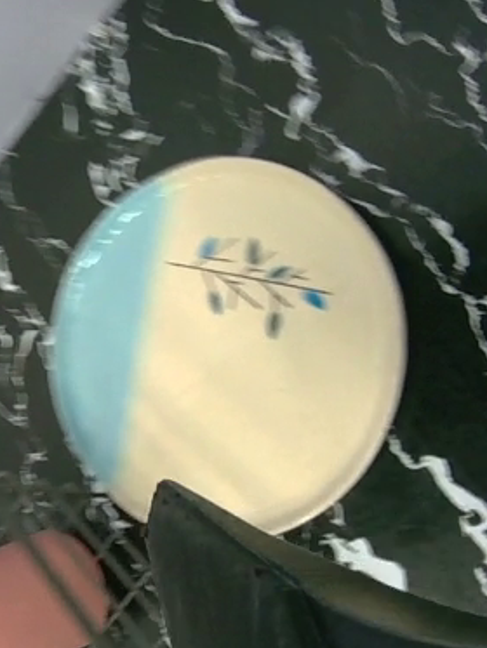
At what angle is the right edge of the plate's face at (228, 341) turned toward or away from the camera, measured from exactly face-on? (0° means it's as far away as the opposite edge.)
28° toward

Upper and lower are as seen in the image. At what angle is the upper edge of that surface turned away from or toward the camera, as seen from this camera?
1° away

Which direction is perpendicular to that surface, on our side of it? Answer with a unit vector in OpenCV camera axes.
(-0.46, -0.04, -0.89)

